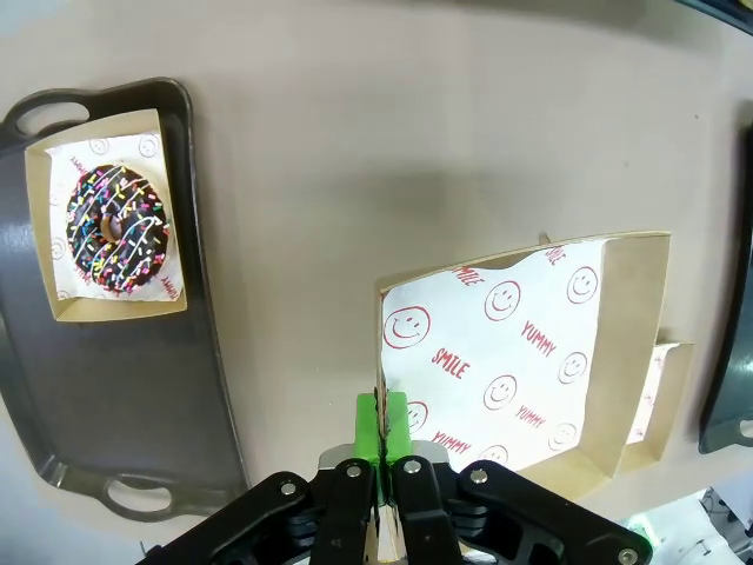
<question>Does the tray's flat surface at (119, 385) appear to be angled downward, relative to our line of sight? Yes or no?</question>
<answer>yes</answer>
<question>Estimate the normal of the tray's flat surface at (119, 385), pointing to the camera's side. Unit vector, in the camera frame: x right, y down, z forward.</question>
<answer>x=0.02, y=0.29, z=-0.96</answer>
